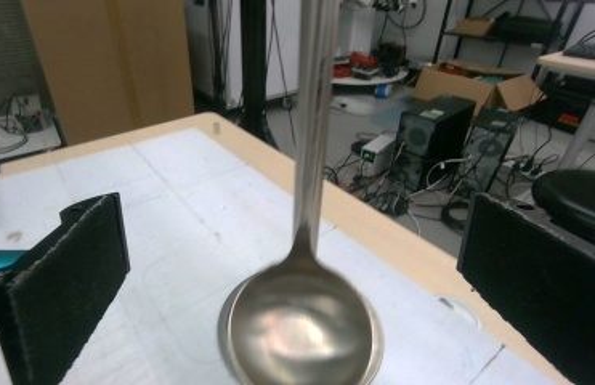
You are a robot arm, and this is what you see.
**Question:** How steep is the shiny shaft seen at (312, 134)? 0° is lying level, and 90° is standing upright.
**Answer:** 84°

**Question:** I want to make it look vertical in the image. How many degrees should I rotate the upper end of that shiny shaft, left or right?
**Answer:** Turn it 3° left

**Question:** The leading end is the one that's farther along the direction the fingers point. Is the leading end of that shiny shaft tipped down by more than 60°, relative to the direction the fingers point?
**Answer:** Yes

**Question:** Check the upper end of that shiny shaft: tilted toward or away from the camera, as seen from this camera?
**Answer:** Toward

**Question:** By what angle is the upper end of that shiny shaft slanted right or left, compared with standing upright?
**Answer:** 1° left

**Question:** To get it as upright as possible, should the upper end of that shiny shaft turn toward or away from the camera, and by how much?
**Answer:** Turn it 6° away from the camera

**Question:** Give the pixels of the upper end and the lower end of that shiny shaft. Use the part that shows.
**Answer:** (319, 0) and (305, 253)

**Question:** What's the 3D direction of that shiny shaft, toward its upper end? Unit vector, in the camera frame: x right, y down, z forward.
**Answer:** x=0.03, y=-0.79, z=-0.62

